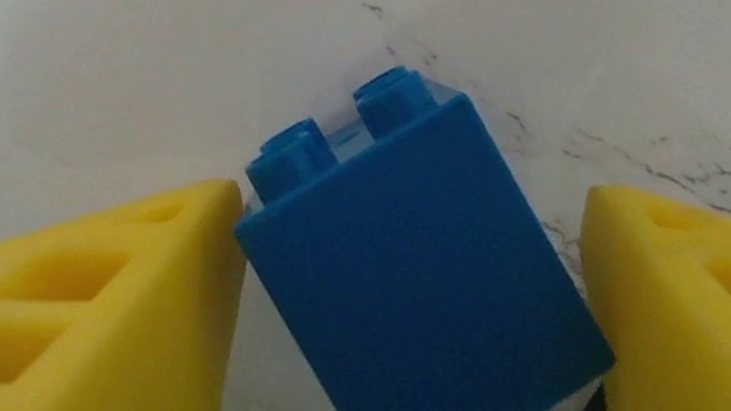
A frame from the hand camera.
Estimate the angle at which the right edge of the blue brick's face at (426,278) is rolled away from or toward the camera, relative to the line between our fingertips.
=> away from the camera by 7 degrees
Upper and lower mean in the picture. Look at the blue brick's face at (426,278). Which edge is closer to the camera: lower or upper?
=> the upper edge
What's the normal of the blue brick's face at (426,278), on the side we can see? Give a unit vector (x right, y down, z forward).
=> [0.04, 0.28, -0.96]
